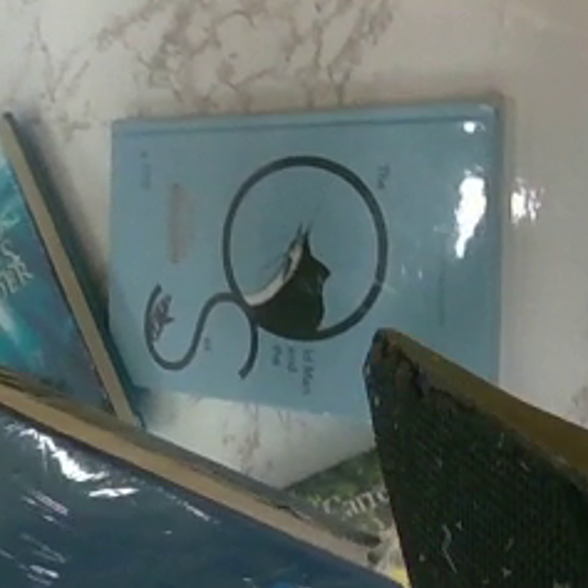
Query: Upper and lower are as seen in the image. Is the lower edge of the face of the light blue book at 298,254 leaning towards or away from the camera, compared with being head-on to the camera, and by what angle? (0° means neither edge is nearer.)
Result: 1 degree away from the camera.
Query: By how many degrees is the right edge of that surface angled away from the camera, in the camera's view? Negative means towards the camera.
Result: -29
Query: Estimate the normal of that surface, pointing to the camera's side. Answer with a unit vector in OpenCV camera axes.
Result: (-0.50, 0.05, -0.87)
